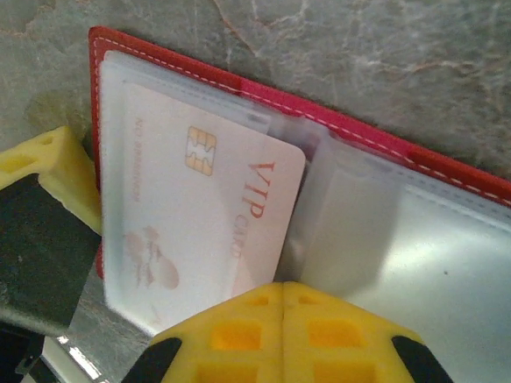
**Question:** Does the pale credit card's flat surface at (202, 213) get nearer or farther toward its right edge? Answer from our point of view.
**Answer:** nearer

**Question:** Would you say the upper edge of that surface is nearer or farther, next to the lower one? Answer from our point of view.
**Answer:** nearer

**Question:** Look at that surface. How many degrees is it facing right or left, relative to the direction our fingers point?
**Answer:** left by 27°

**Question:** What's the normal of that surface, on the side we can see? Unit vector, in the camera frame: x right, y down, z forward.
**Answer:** [-0.52, 0.33, -0.78]

